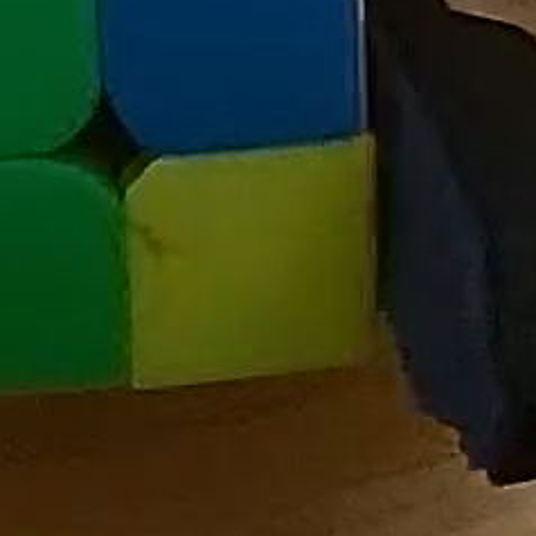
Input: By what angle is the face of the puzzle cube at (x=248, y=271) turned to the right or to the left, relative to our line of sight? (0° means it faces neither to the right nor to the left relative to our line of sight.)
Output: to the right by 12 degrees
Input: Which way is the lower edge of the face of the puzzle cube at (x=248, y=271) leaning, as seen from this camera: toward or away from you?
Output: away from me
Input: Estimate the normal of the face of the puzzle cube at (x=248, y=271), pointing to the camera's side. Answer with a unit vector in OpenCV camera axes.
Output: [0.20, 0.39, -0.90]
